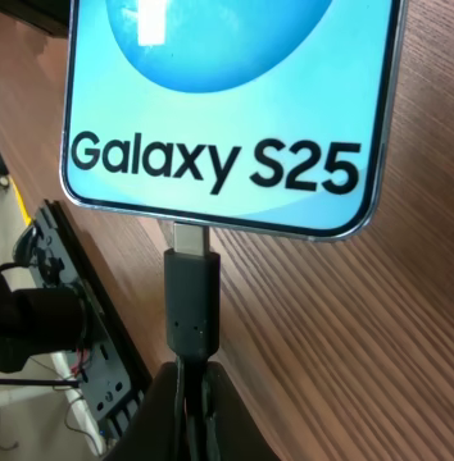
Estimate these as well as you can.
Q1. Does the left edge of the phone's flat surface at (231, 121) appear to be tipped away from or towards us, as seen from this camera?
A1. away from us

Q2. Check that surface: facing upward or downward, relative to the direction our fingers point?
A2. upward

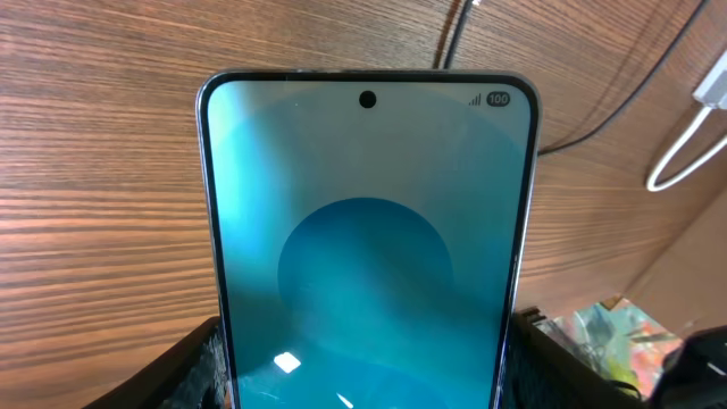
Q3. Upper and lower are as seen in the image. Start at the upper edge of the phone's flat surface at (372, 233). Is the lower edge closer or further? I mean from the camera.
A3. further

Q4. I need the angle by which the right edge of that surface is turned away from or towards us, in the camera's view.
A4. 0°

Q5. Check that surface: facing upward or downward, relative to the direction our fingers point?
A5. upward

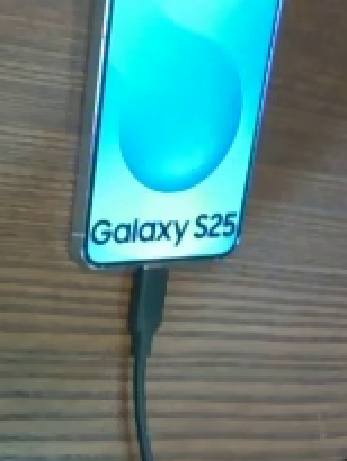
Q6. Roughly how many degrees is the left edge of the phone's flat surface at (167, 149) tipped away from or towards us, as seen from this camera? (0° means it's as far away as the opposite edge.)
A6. 41° towards us

